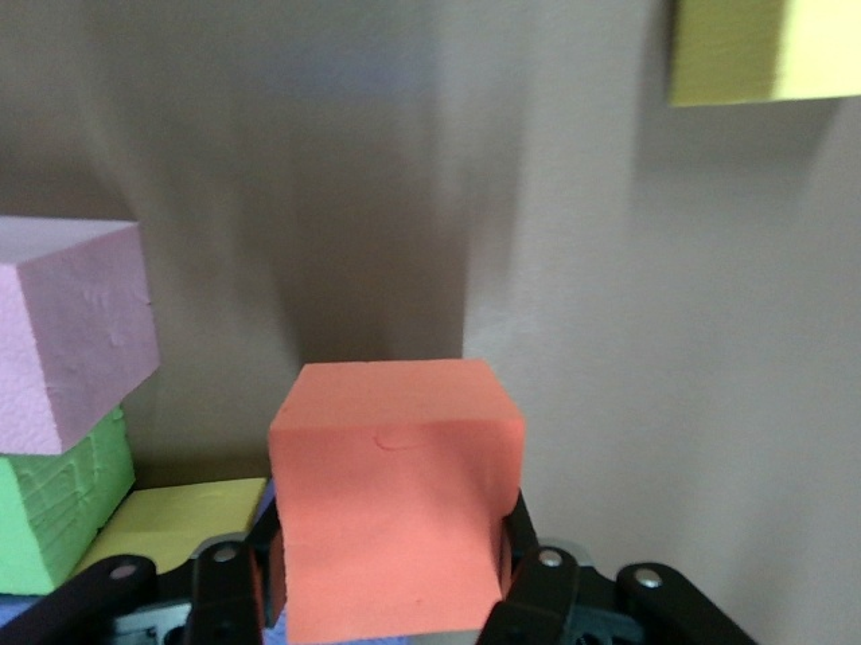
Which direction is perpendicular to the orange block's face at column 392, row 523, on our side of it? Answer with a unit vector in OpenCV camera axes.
x=0.13, y=0.19, z=-0.97
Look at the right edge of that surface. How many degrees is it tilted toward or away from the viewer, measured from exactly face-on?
4 deg away
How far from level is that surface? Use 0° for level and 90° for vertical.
12 deg
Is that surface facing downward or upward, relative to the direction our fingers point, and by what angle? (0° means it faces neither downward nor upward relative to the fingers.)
7 deg down
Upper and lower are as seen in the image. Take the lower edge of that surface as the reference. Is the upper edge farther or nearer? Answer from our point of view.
Nearer
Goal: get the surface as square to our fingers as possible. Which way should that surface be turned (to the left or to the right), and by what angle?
Turn it 8 deg left
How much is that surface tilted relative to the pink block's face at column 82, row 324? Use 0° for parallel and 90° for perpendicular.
84 deg
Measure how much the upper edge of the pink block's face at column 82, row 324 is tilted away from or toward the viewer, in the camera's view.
4 deg toward
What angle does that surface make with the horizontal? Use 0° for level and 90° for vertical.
90 deg
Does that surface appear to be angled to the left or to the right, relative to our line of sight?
Right
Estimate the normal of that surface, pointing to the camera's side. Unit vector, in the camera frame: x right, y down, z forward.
x=1.00, y=0.04, z=0.04
